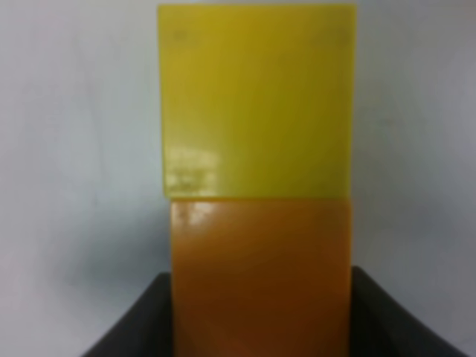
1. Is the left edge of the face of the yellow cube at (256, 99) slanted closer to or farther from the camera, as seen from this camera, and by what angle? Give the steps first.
Normal (right, down, forward): x=-0.04, y=0.12, z=-0.99
Result: 0°
